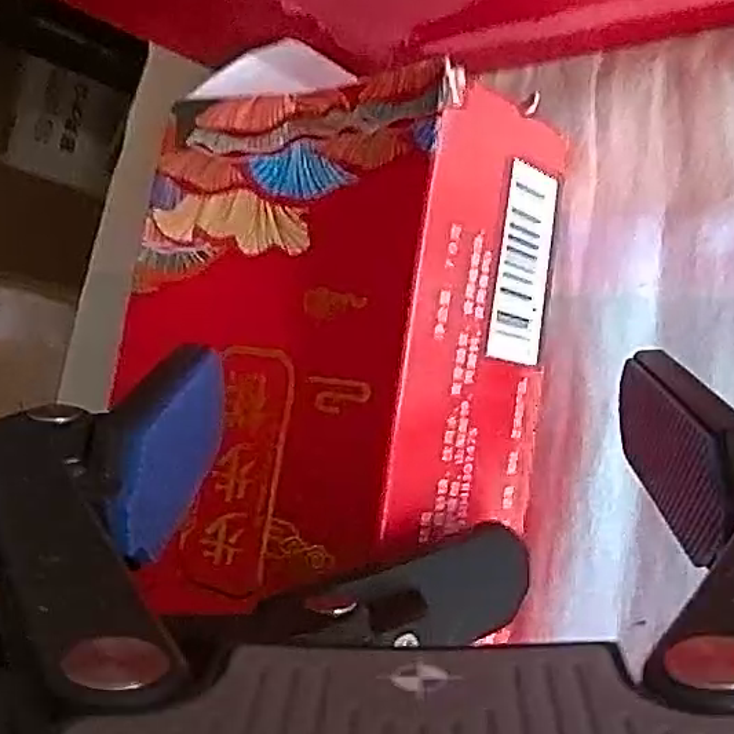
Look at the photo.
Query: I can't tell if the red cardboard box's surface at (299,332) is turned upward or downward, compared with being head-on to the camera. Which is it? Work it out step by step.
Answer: Normal (right, down, forward): x=-0.63, y=-0.14, z=-0.76
Result: Upward.
